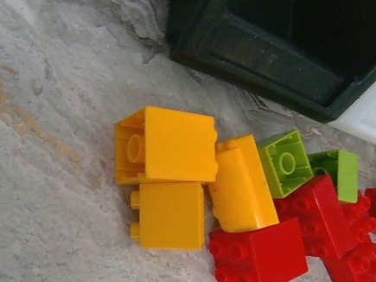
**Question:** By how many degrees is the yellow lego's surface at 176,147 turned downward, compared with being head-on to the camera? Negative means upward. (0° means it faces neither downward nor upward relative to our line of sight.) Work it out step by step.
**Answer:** Normal (right, down, forward): [0.59, -0.19, -0.79]
Result: -12

